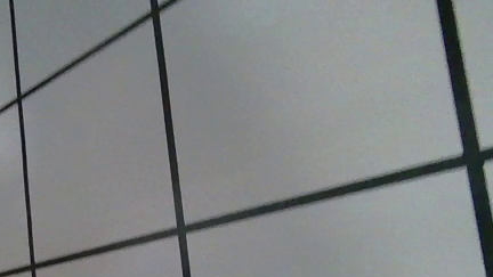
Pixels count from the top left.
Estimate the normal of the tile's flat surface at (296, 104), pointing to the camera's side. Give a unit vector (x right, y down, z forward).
[-0.43, -0.25, -0.87]
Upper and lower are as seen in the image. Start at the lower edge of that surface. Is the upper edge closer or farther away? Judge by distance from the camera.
farther away
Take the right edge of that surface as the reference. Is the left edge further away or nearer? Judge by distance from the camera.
further away
